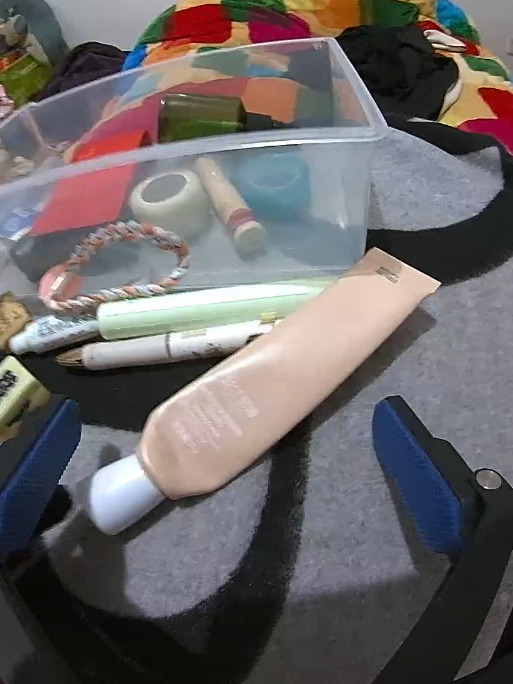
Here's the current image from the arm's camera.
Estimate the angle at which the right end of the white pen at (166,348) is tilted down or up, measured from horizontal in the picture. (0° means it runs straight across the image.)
8 degrees up
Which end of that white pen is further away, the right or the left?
left
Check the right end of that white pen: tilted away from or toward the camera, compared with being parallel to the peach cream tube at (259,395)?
toward
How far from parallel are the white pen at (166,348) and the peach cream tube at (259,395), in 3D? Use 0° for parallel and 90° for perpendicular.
33 degrees
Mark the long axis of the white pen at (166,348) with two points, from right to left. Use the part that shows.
(275,331) and (58,363)
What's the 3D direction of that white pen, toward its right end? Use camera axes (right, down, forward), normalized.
[0.98, -0.16, -0.07]
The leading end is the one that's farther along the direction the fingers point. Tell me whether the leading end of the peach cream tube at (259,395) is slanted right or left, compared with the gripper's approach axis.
right
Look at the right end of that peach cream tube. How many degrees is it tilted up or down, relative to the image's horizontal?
38 degrees up
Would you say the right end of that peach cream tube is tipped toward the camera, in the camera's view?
nope
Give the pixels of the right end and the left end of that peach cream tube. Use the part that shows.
(417,256) and (88,516)
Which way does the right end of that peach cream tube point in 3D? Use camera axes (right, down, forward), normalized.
[0.77, -0.59, 0.23]
